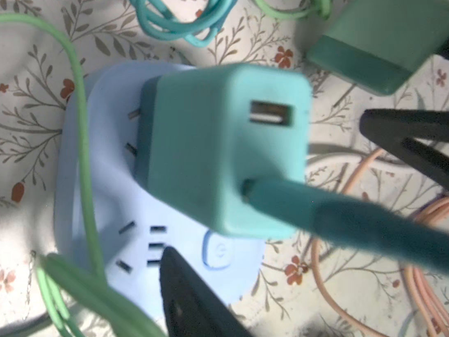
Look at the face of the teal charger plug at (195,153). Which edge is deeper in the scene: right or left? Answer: left
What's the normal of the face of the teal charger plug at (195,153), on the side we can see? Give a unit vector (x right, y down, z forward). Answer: [-0.74, 0.00, -0.67]
